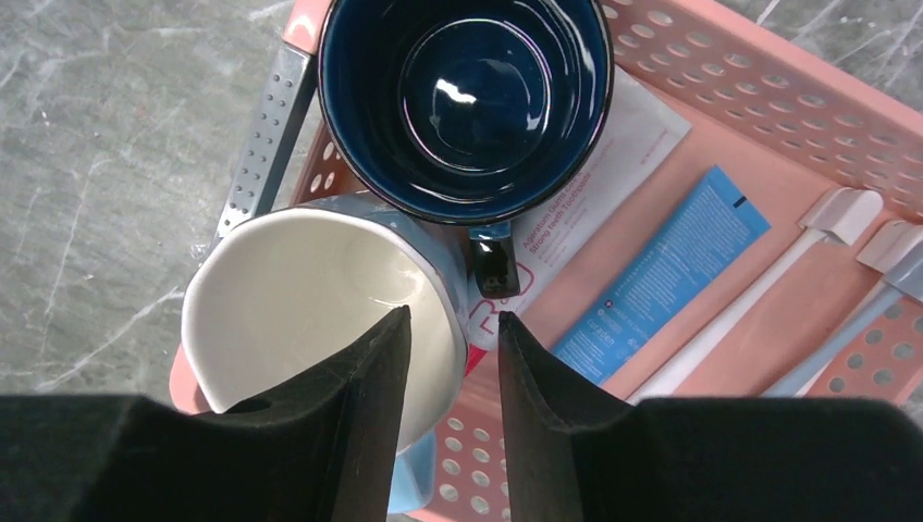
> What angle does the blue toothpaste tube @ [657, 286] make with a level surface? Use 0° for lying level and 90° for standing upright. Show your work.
Ends: lower [573, 372]; upper [750, 191]
Axis, upper to lower (right, down, forward): [-0.69, 0.72, 0.07]
Up: [-0.05, 0.25, -0.97]
Result: 8 deg
